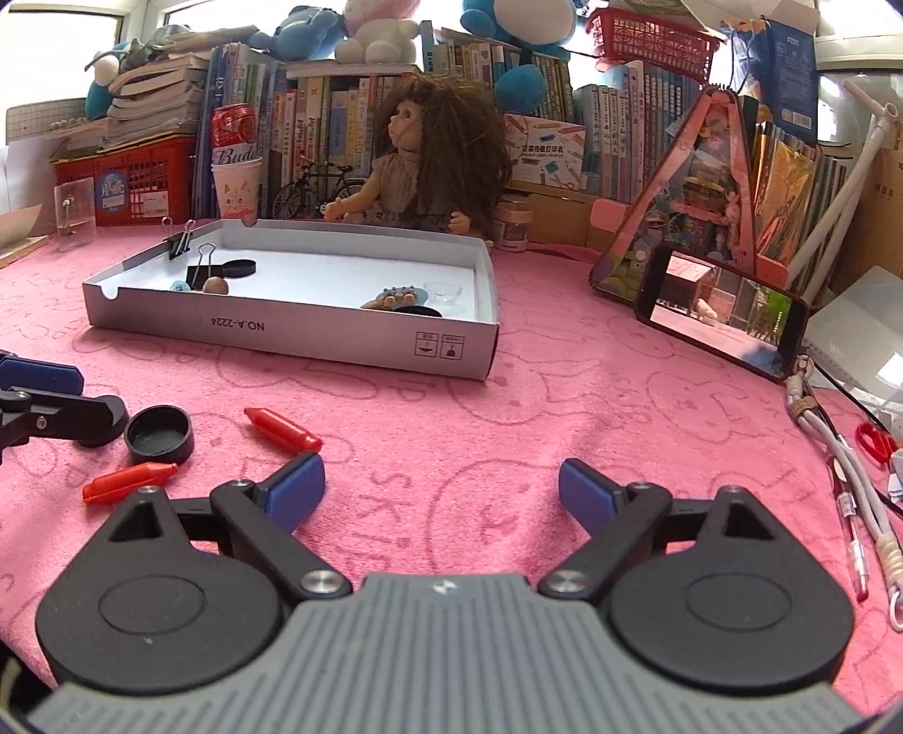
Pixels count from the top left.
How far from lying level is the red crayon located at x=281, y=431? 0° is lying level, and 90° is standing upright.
2°.
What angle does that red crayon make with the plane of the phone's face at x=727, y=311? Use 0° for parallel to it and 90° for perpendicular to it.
16°.
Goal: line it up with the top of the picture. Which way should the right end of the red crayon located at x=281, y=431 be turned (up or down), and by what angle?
Turn it up by 29°.
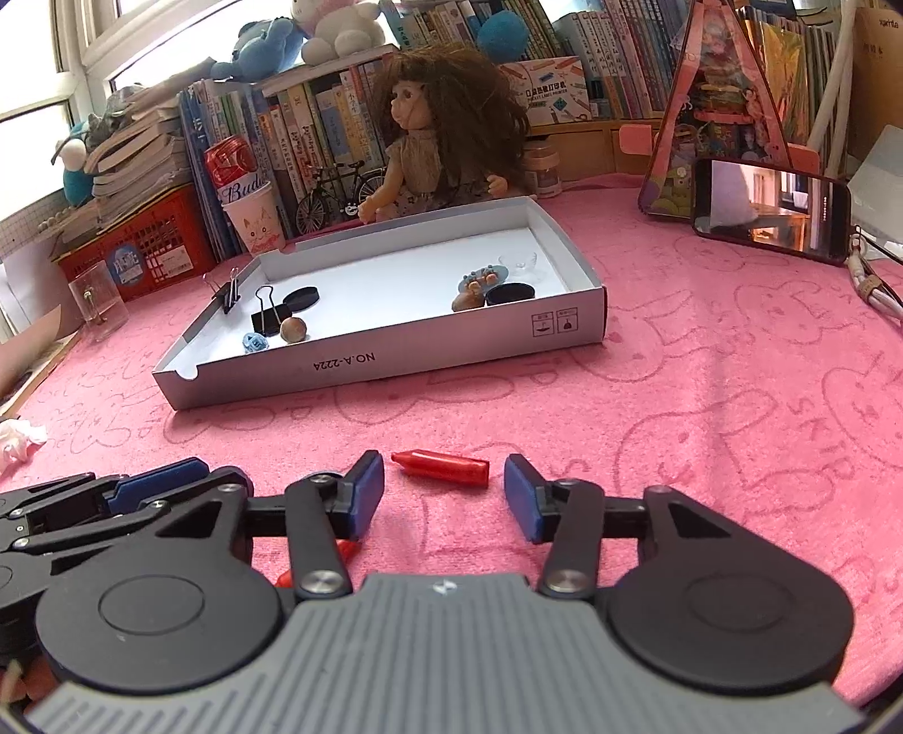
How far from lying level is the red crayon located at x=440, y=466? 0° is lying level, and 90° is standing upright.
0°.
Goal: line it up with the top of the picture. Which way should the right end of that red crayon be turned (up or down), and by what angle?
Turn it up by 10°.
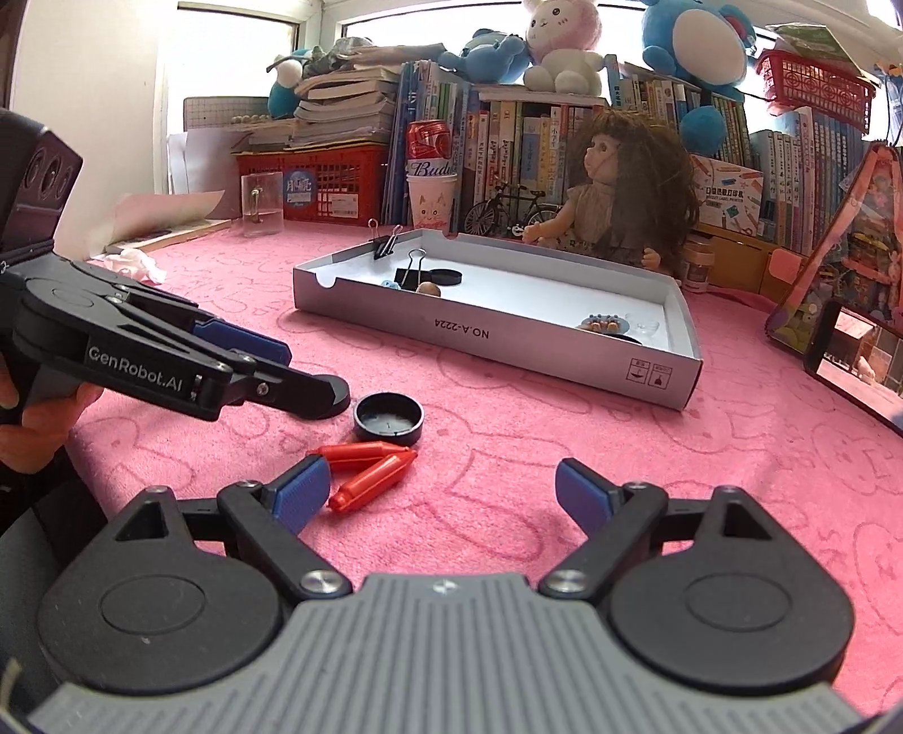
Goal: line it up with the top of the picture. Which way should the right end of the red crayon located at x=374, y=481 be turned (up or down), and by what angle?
Turn it down by 34°.
